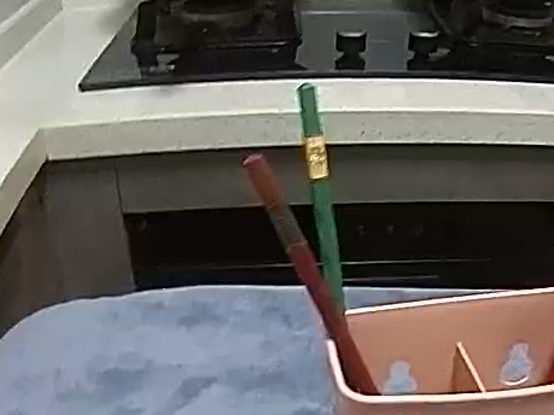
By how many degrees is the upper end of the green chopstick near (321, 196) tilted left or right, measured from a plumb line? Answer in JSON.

{"direction": "left", "degrees": 7}

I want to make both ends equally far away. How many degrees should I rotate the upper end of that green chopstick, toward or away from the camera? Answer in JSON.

{"turn": "away", "degrees": 7}

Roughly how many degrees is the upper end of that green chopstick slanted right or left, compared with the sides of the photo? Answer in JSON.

{"direction": "left", "degrees": 8}

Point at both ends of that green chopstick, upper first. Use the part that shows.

(306, 82) and (337, 310)

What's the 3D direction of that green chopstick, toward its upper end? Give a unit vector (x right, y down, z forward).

[-0.15, -0.98, -0.12]

